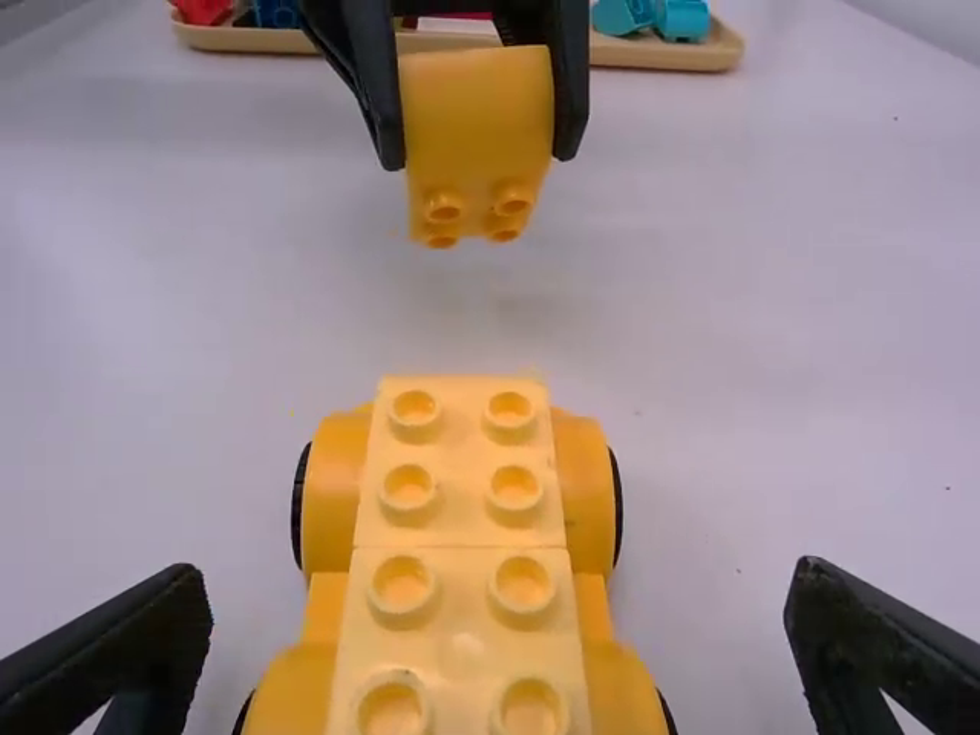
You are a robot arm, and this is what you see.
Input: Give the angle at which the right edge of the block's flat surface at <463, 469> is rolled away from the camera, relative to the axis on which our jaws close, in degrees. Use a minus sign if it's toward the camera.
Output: 4
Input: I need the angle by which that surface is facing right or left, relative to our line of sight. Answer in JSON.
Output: {"direction": "right", "degrees": 2}
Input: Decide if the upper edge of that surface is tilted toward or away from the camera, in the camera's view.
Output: Away
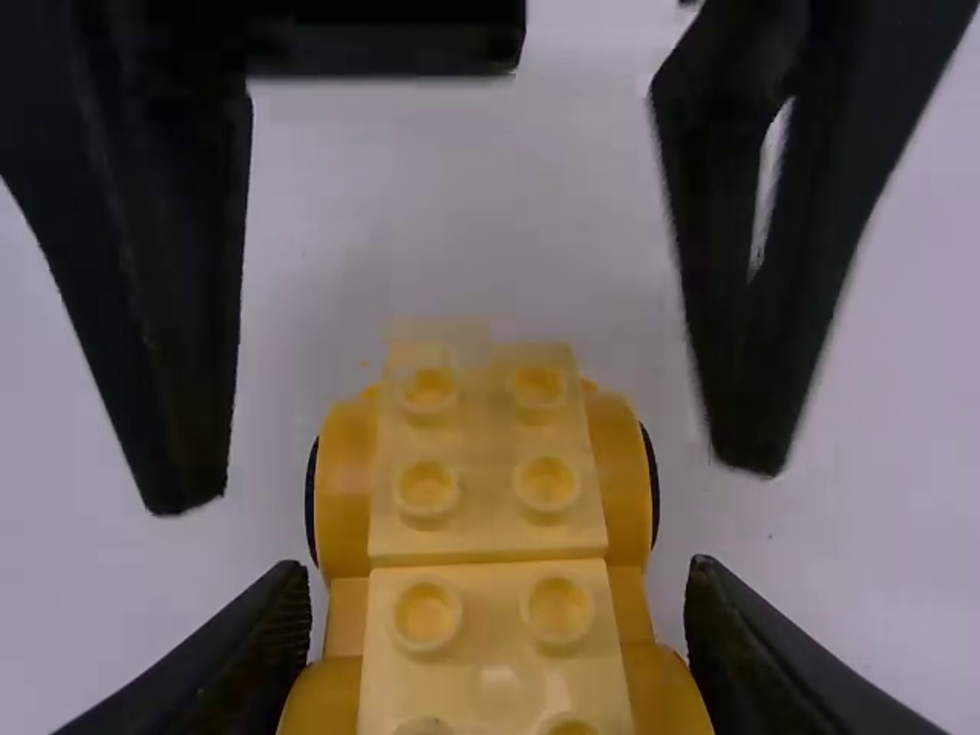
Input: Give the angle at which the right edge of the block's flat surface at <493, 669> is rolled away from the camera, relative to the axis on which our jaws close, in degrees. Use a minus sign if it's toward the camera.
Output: 1
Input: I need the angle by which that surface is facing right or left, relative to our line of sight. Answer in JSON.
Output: {"direction": "none", "degrees": 0}
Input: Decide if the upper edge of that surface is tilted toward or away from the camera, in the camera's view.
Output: Away
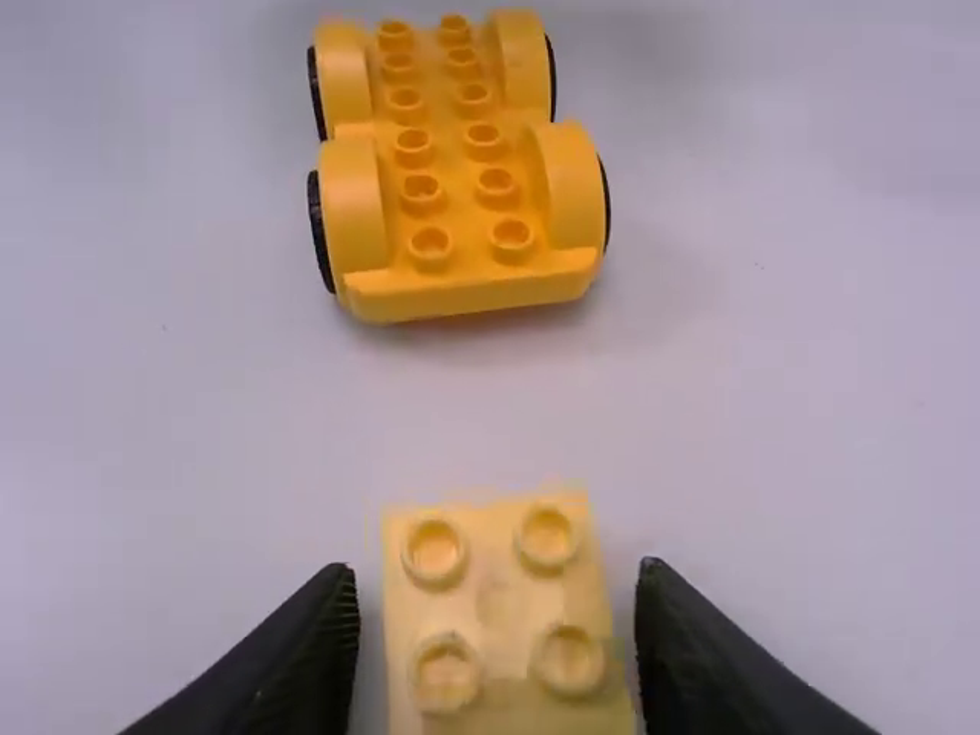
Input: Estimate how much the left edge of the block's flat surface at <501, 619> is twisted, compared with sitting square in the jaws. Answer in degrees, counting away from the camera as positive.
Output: -3
